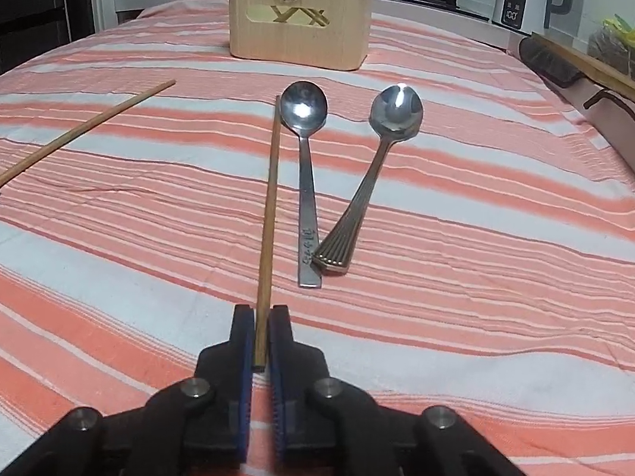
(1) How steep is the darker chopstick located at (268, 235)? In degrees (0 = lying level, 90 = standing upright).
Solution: 1°
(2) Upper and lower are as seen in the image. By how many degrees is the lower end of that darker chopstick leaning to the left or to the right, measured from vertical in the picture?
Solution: left by 4°
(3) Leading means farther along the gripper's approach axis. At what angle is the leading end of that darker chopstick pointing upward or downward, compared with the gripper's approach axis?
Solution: up by 24°
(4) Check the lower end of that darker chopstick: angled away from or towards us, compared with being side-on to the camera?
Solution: towards
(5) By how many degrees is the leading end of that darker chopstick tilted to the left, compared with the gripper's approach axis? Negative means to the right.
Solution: -4
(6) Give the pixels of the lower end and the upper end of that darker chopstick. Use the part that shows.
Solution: (257, 373) and (278, 96)
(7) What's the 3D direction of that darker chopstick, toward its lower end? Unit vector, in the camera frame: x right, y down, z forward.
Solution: (0.05, 0.66, -0.75)
